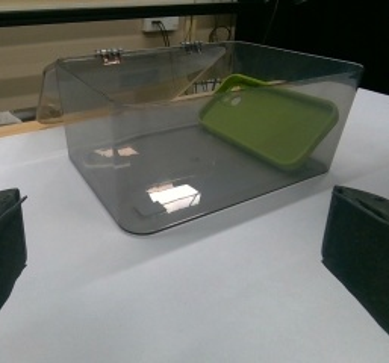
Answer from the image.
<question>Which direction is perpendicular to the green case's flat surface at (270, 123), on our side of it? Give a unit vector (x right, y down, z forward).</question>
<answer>(0.58, 0.46, -0.67)</answer>
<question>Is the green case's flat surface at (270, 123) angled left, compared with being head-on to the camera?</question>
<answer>No</answer>
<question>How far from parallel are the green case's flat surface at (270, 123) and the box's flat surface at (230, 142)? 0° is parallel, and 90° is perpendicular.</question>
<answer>1 deg</answer>
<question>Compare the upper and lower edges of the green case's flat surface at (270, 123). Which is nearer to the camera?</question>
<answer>Upper</answer>
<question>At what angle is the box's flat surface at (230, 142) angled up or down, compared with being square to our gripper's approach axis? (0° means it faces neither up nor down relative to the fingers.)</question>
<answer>Down by 14 deg</answer>
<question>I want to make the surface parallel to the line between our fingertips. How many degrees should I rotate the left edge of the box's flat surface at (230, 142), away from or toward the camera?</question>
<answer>Turn it away from the camera by 27 deg</answer>
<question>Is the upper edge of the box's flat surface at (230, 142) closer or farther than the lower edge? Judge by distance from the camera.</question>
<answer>Closer</answer>
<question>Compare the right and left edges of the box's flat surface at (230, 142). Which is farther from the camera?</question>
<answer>Right</answer>
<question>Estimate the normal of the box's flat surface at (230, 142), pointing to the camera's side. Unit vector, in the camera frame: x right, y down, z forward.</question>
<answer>(0.57, 0.46, -0.68)</answer>
